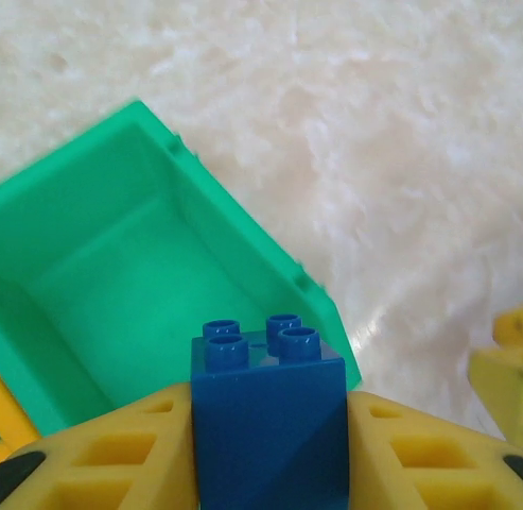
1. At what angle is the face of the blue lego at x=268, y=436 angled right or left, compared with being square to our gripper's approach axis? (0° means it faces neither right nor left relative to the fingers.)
right by 8°
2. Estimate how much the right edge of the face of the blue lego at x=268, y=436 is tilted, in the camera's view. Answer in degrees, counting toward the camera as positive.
-8
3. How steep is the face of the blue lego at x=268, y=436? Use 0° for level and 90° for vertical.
20°
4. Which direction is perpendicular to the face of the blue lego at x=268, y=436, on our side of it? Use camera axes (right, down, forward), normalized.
x=0.10, y=0.02, z=-0.99
